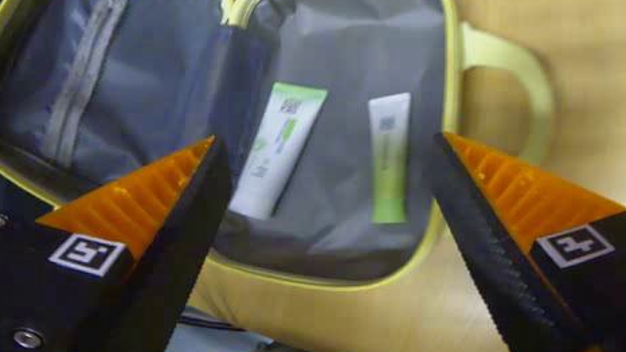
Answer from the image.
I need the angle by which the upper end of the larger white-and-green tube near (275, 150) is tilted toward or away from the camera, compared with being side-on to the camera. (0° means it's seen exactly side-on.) away by 9°
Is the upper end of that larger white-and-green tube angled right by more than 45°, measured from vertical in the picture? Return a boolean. false
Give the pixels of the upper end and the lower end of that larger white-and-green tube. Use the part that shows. (303, 82) and (247, 217)
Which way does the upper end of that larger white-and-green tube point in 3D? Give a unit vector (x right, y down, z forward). x=0.30, y=-0.95, z=0.12
